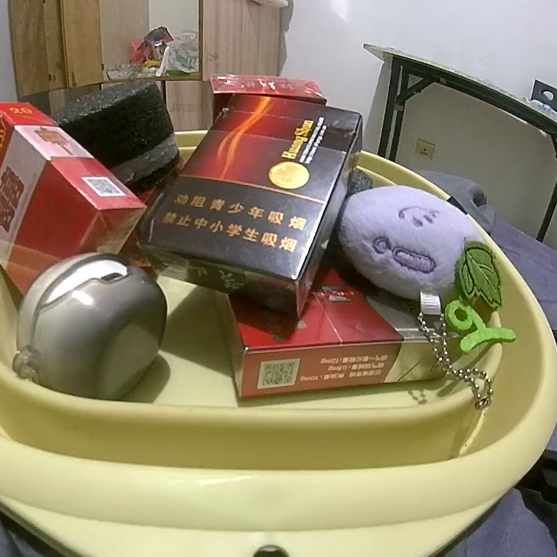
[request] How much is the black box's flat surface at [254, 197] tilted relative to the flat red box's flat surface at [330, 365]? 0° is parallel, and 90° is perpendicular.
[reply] 62°.
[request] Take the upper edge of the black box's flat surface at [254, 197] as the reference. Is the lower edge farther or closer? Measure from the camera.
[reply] Closer.
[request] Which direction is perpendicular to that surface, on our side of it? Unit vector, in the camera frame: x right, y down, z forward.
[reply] x=-0.02, y=-0.53, z=-0.85
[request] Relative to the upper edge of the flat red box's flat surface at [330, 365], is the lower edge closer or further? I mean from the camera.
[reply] Further.
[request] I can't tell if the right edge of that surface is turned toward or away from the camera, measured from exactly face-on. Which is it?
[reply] Away.
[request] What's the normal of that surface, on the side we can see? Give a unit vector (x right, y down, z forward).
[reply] x=0.31, y=0.44, z=-0.84
